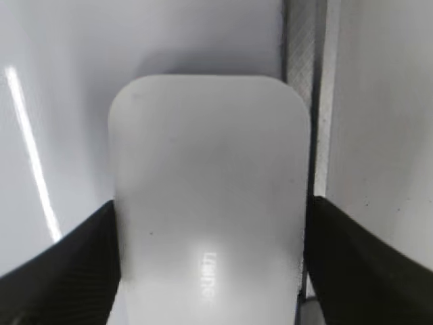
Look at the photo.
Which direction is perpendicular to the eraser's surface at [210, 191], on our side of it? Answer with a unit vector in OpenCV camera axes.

x=0.02, y=0.28, z=-0.96

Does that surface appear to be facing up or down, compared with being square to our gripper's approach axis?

up

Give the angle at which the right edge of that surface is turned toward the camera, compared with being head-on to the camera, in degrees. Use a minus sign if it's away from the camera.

0

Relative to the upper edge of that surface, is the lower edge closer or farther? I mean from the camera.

farther

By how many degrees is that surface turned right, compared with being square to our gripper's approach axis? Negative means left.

0

